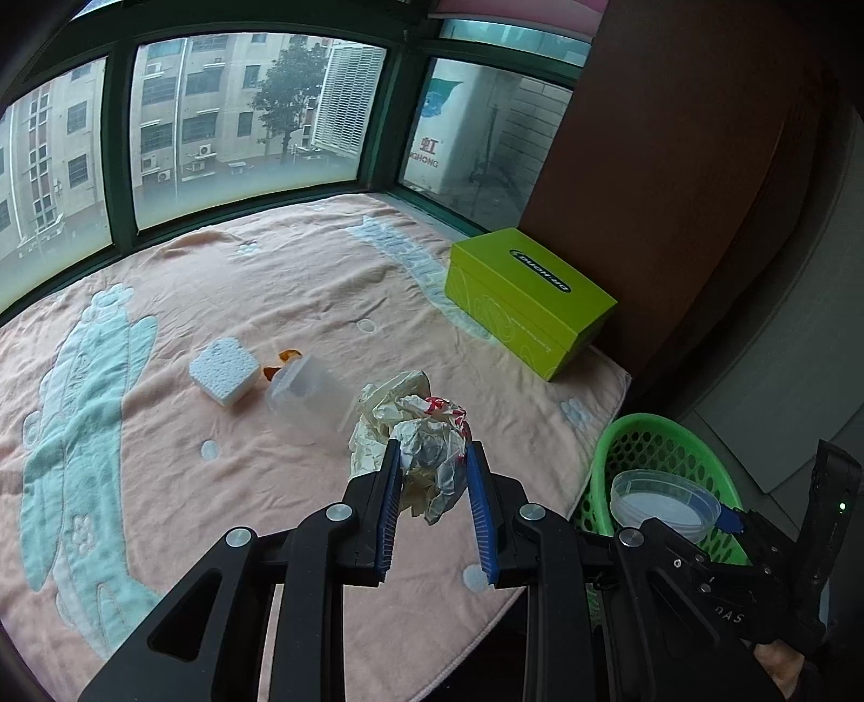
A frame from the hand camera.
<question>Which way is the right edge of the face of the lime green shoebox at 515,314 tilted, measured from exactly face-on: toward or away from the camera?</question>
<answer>toward</answer>
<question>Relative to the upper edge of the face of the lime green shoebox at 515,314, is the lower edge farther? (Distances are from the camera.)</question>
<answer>yep</answer>
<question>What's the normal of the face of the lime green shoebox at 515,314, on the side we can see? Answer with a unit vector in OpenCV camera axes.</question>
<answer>(-0.75, 0.41, -0.52)</answer>
